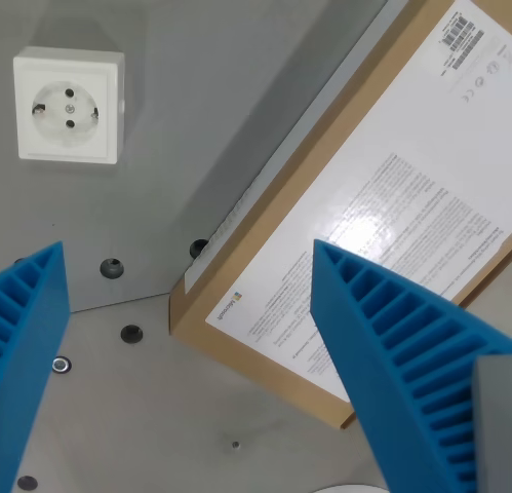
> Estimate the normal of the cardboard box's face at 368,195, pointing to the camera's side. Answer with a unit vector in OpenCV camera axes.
x=0.11, y=0.40, z=-0.91
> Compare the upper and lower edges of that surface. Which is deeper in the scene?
lower
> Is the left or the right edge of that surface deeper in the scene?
right
